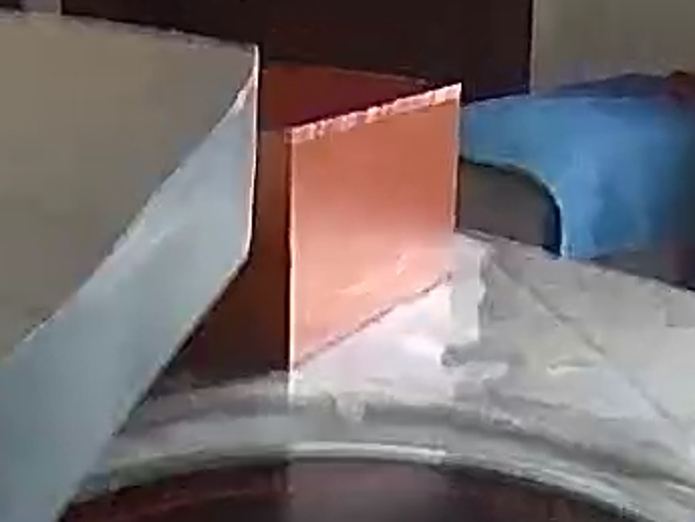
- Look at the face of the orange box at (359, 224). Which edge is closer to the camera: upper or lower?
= the upper edge
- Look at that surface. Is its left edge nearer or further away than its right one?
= nearer
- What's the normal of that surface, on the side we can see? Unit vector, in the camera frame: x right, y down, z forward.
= x=0.90, y=0.15, z=-0.40
